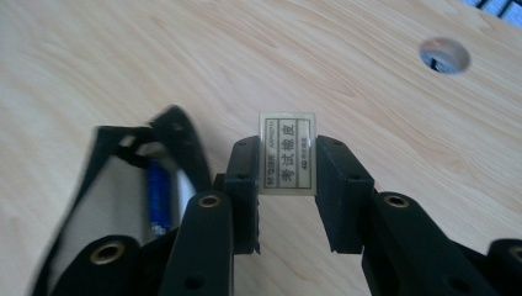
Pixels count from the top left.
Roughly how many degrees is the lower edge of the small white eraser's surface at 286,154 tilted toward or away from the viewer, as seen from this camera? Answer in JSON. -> {"direction": "toward", "degrees": 14}
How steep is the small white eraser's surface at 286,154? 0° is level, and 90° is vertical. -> 9 deg.
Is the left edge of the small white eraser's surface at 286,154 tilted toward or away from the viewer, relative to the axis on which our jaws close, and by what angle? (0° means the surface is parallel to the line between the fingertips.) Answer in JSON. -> {"direction": "none", "degrees": 0}
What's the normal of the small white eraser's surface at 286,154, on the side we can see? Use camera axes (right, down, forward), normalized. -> (0.00, -0.27, -0.96)
